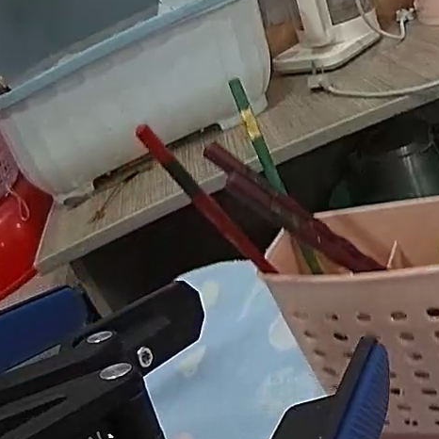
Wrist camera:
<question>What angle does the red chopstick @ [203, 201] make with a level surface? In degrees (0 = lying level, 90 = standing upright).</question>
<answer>76°</answer>
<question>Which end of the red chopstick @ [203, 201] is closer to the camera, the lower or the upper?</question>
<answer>upper</answer>
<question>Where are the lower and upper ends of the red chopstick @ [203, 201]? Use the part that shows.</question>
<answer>[272, 275] and [137, 125]</answer>
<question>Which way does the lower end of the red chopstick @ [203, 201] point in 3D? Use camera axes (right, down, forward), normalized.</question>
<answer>x=0.62, y=0.65, z=0.44</answer>
